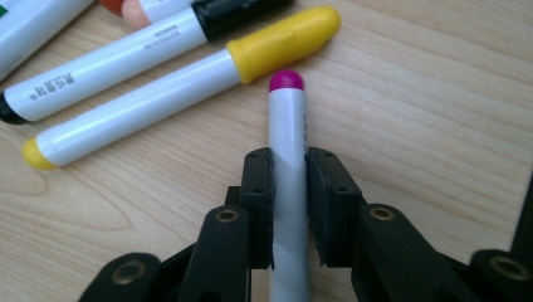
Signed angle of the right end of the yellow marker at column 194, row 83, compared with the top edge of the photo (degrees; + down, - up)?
-25
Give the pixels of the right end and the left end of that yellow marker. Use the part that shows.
column 339, row 16 and column 28, row 162
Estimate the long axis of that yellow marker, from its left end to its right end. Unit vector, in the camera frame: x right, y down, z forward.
(0.90, -0.43, 0.02)
